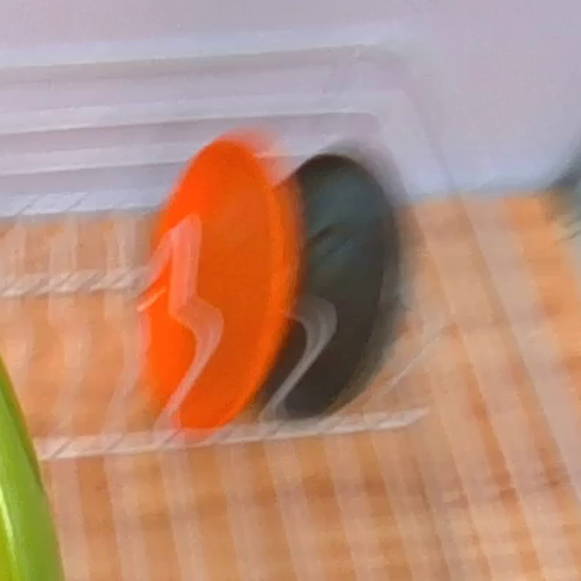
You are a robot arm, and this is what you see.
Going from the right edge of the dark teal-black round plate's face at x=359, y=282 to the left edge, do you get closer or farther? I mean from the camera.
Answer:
Farther.
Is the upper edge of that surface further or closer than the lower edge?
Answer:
Further.
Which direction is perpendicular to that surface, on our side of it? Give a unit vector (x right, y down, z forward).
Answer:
(-0.79, -0.24, -0.56)
